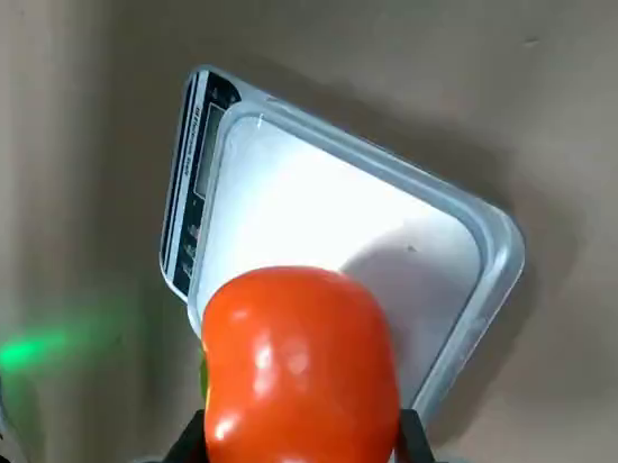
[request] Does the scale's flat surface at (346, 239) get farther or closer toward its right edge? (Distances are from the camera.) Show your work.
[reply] Normal (right, down, forward): (-0.59, 0.17, -0.79)
Result: Closer.
